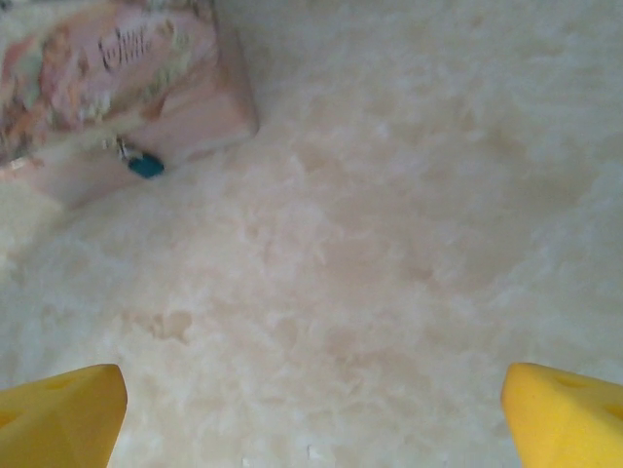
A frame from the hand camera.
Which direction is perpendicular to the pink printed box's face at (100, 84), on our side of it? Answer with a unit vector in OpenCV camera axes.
x=-0.27, y=-0.36, z=-0.89
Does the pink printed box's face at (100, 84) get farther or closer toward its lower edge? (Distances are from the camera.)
Closer.
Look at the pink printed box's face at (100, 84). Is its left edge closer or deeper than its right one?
Deeper.
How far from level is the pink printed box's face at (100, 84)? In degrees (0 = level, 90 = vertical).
1 degree.
